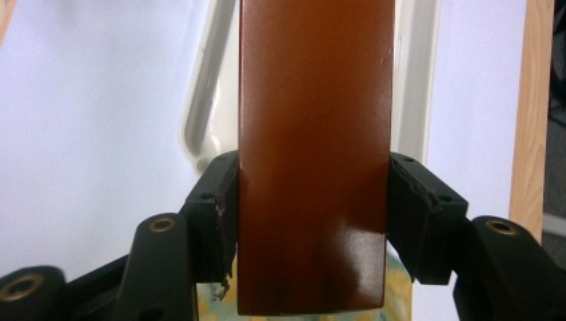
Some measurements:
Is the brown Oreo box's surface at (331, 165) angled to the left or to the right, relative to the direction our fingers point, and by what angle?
4° right

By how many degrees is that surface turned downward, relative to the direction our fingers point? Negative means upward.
-18

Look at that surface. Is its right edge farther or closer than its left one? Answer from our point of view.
farther

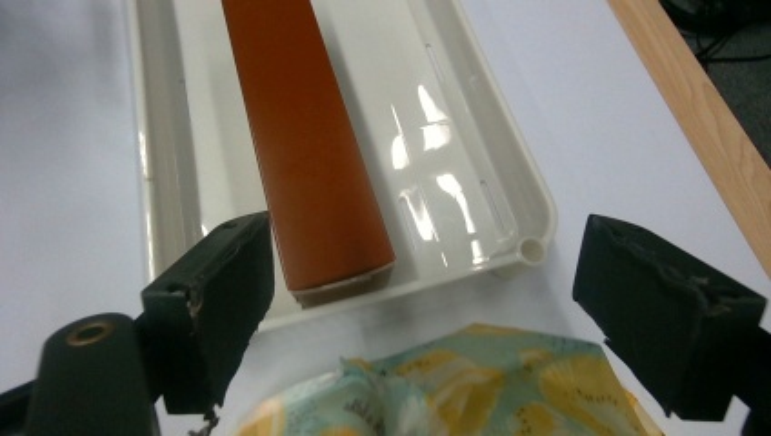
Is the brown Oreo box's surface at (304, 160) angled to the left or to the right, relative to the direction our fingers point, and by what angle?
4° right

